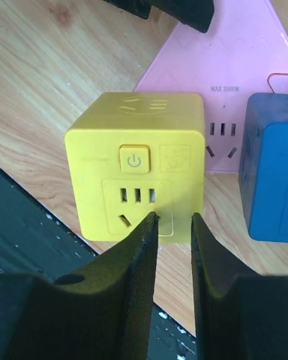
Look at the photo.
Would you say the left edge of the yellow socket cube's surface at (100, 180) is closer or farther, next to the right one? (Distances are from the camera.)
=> farther
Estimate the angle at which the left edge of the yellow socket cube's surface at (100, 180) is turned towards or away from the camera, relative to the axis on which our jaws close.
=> away from the camera by 1°
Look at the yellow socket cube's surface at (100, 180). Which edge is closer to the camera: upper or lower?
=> the upper edge
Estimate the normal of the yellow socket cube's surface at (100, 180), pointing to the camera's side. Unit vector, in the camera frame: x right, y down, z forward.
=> x=-0.14, y=0.49, z=-0.86
